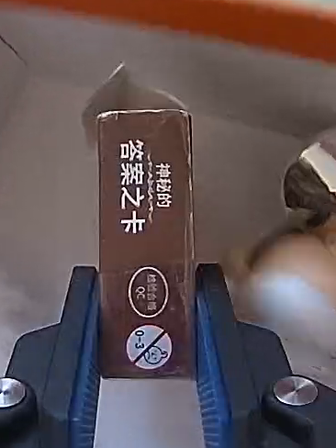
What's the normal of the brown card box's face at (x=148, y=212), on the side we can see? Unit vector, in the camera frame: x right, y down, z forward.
(0.00, -0.11, -0.99)
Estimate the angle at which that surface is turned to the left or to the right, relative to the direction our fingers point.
to the left by 3 degrees
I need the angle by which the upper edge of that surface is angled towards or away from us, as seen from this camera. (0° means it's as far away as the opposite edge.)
away from us by 8 degrees
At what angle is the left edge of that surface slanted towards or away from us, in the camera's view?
away from us by 2 degrees
